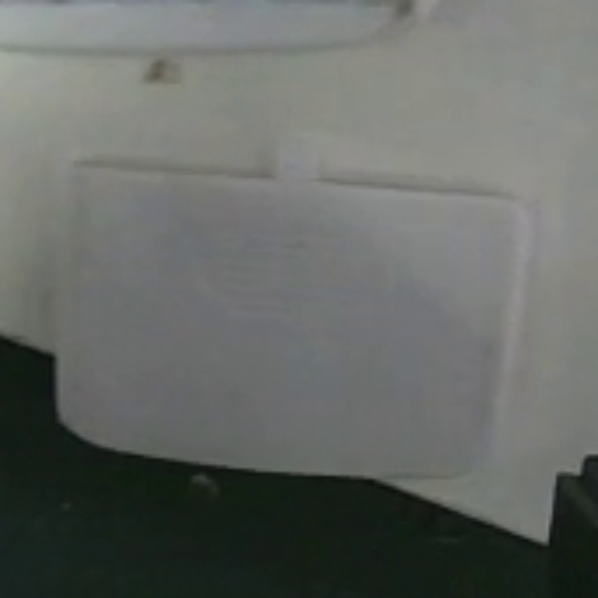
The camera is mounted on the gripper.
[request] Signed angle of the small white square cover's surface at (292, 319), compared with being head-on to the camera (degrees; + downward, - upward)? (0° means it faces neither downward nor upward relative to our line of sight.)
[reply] 30
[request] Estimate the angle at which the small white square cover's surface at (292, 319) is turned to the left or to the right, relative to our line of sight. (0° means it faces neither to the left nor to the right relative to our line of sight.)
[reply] 1 degree to the right
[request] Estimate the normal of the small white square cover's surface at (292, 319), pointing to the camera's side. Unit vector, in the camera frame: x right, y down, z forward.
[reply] [0.01, 0.48, -0.88]
